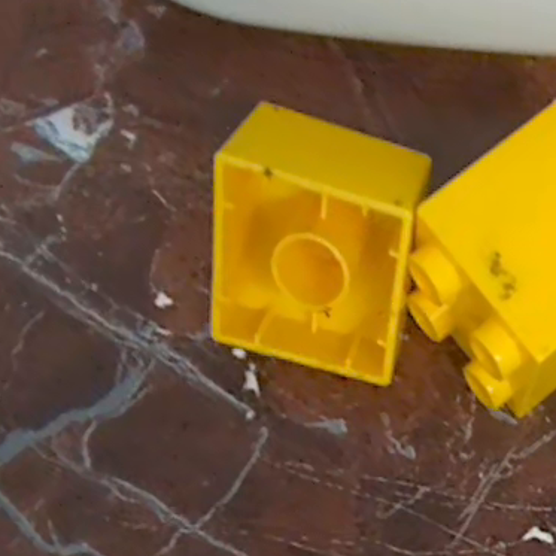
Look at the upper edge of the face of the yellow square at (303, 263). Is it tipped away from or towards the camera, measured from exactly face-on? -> towards
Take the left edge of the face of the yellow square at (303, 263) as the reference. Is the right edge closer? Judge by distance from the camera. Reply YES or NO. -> YES
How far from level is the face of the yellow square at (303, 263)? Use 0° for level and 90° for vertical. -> 45 degrees
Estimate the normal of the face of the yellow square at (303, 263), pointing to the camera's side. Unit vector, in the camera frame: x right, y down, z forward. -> (-0.25, 0.36, -0.90)
